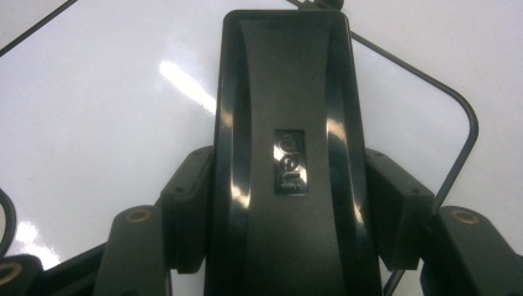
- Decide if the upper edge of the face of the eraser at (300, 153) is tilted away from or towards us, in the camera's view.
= Away
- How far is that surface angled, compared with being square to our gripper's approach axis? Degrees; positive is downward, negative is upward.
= -32
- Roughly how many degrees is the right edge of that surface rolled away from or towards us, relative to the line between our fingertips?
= 2° towards
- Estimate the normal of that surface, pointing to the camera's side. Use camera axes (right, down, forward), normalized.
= (-0.03, -0.25, -0.97)
